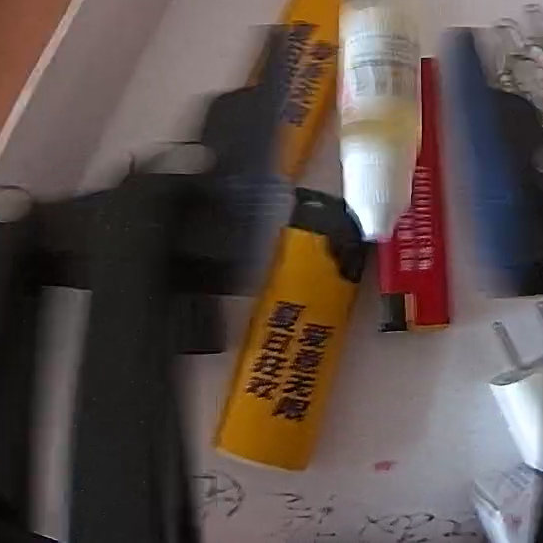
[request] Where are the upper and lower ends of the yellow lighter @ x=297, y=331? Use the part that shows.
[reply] x=335, y=195 and x=257, y=462
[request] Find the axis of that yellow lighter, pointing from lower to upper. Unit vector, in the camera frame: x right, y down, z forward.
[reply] [0.29, -0.96, 0.05]
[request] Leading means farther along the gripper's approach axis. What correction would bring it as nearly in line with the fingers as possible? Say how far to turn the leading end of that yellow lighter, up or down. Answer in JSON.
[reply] {"turn": "down", "degrees": 35}
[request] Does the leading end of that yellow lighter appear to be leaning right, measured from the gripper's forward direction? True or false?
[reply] True.
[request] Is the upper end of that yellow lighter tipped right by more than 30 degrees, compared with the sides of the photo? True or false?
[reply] False.
